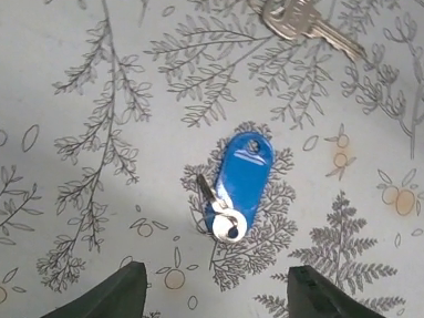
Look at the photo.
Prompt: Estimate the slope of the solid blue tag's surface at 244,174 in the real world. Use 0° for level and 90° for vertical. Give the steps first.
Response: Normal (right, down, forward): x=0.24, y=-0.04, z=-0.97
Up: x=0.24, y=-0.01, z=-0.97
Result: 2°.

